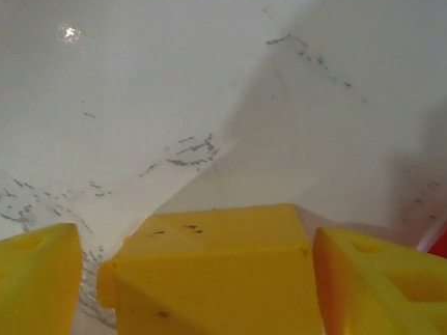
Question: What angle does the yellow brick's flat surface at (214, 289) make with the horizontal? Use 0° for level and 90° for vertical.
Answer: 3°

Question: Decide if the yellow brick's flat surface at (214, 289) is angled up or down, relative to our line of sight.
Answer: down

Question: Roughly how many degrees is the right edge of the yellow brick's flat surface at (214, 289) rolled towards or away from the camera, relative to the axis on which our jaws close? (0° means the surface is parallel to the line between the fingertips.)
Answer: towards by 5°

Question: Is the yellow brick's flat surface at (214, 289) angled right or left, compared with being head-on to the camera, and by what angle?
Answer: left by 3°

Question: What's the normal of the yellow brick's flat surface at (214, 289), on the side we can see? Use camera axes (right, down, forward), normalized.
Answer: [-0.03, 0.20, -0.98]

